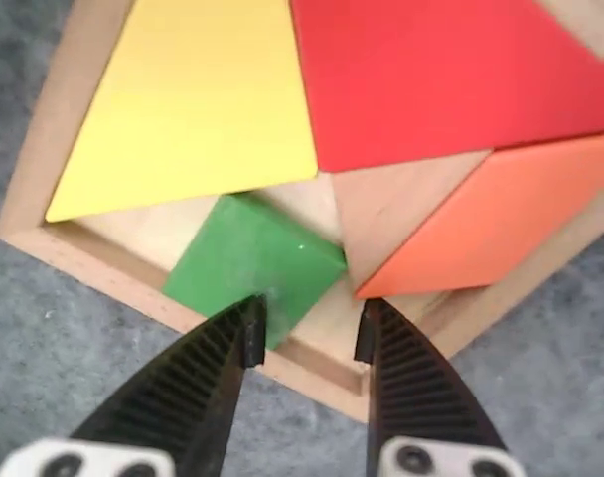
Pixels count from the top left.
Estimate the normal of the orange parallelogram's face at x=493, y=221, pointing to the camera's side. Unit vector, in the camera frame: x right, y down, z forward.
[-0.04, 0.50, -0.86]

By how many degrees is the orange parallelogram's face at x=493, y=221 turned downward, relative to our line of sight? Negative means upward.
29

